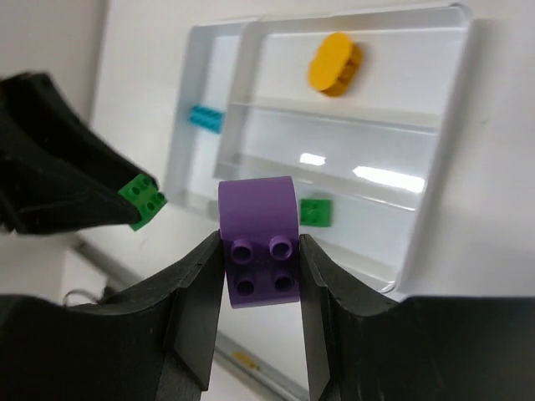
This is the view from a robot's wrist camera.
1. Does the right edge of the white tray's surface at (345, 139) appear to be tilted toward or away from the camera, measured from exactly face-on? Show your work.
Normal (right, down, forward): [-0.61, -0.01, -0.80]
Result: toward
